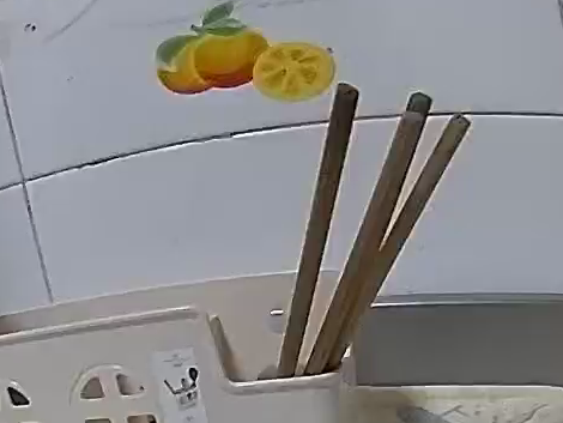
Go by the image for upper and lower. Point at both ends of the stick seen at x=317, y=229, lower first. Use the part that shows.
x=285, y=376 and x=348, y=84

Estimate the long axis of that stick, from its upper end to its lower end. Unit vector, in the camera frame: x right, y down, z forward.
[-0.15, 0.87, 0.47]

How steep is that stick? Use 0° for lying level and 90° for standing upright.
59 deg

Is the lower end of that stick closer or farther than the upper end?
farther

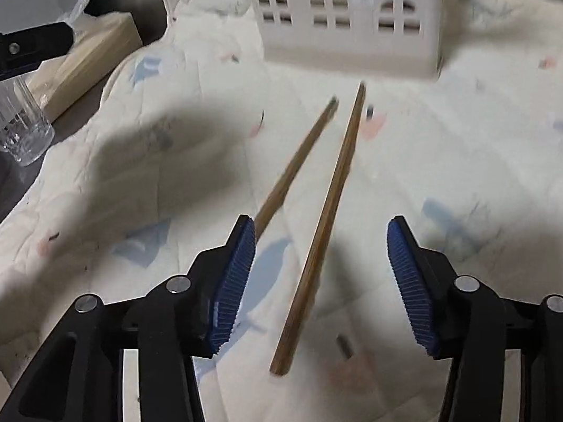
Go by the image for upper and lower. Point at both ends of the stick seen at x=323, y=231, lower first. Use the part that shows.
x=278, y=375 and x=365, y=83

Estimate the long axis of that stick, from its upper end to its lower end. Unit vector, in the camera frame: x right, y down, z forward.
[-0.32, 0.81, -0.49]

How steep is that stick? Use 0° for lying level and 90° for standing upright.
0 deg

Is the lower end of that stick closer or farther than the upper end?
closer

